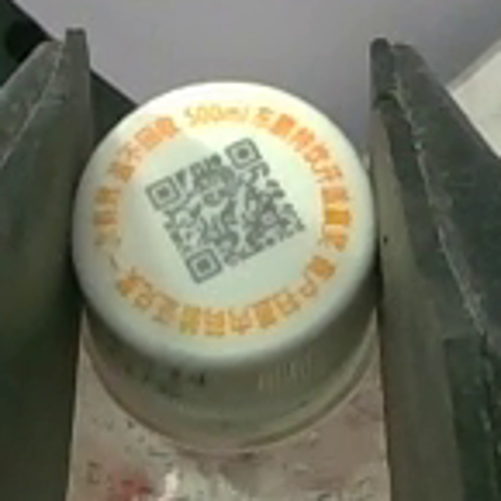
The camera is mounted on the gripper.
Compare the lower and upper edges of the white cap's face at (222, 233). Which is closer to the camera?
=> lower
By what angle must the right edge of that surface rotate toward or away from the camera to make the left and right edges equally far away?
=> turn it away from the camera by 4 degrees
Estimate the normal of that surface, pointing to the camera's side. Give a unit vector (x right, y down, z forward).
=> x=-0.04, y=-0.38, z=-0.92
